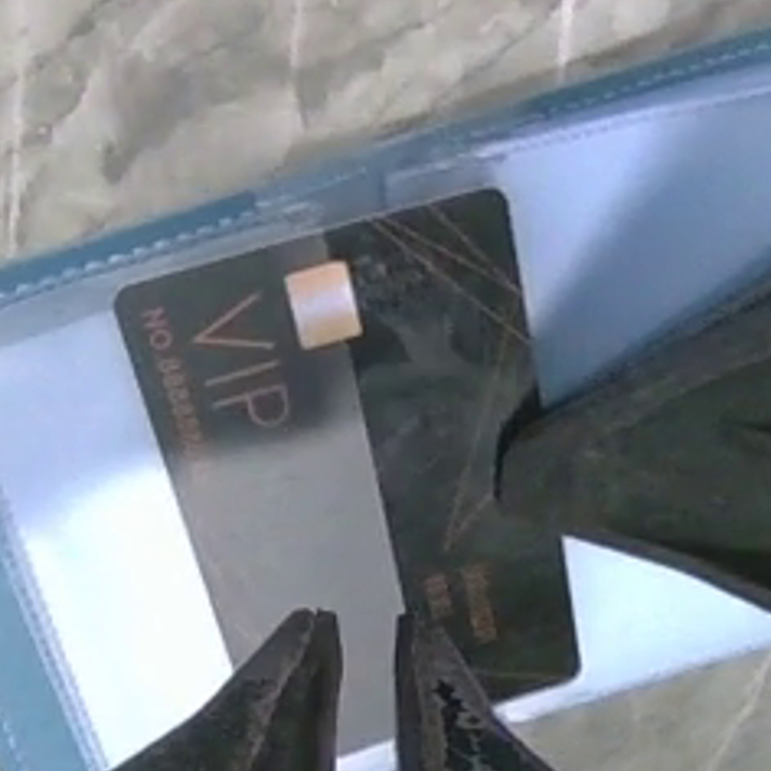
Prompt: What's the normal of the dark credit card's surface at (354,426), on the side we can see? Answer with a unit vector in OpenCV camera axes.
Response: (0.15, 0.35, -0.93)

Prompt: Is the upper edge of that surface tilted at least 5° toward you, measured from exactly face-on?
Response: Yep.

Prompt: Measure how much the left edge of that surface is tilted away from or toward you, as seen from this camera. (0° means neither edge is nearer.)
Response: 8° toward.

